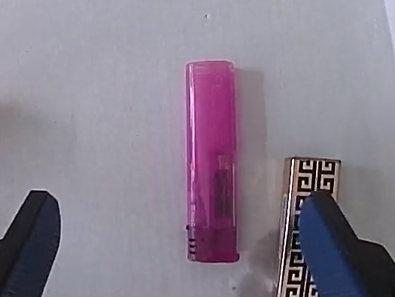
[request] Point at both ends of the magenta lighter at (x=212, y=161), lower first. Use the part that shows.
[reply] (x=211, y=263) and (x=212, y=60)
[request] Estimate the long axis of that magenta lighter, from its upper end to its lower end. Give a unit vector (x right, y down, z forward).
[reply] (-0.01, 1.00, -0.07)
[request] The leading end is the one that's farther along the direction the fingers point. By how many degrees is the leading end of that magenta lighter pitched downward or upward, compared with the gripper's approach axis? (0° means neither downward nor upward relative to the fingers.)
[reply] Up by 63°
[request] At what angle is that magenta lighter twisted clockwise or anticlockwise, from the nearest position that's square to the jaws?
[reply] Clockwise by 1°
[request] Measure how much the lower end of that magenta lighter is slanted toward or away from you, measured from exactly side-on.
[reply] Toward by 2°
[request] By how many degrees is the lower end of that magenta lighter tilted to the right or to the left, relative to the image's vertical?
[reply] 0°
